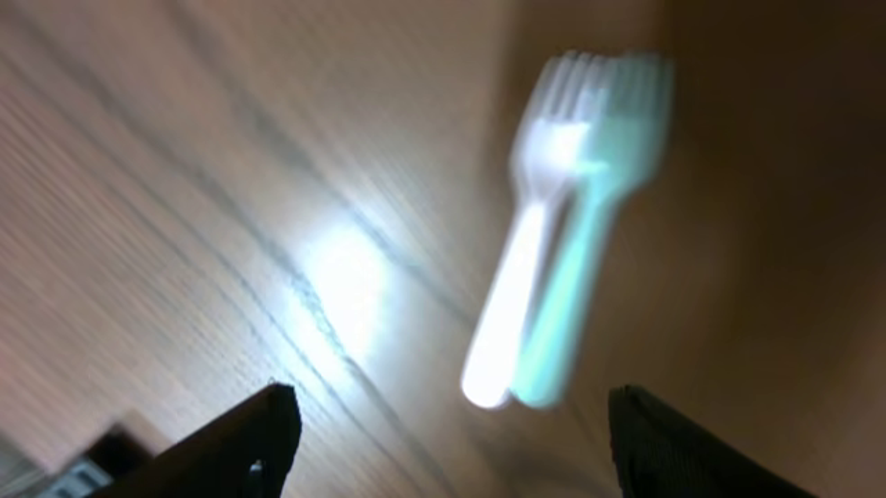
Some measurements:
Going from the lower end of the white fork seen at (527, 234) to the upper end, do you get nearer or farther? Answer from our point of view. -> nearer
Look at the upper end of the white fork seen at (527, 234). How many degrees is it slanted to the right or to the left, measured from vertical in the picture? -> 16 deg to the right
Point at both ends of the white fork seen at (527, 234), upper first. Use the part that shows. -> (579, 52) and (477, 405)
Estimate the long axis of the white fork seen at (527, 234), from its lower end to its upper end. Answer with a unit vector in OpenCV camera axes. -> (0.22, -0.93, -0.30)
